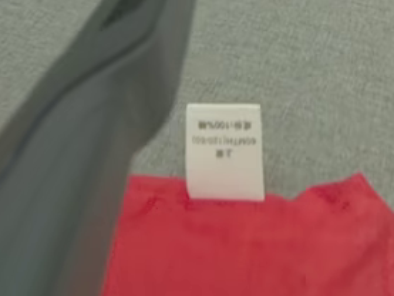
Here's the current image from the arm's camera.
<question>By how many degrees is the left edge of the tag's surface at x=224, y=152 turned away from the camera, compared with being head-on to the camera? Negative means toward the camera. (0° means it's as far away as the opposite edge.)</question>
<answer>3</answer>
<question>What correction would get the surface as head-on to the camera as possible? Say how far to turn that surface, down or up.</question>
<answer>turn it up by 17°</answer>
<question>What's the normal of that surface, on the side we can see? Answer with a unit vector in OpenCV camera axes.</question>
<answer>x=-0.08, y=0.28, z=-0.96</answer>
